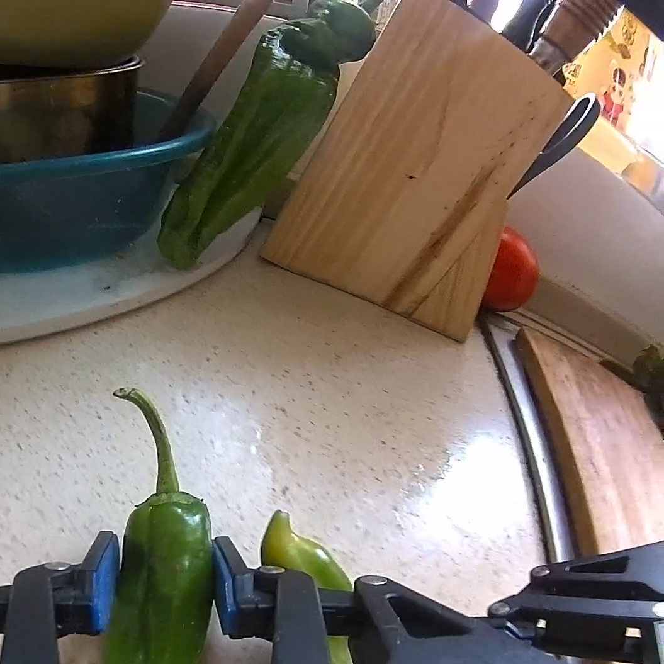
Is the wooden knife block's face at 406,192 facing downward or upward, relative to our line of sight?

downward

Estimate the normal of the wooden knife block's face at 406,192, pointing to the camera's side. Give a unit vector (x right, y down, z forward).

[-0.13, 0.56, -0.82]

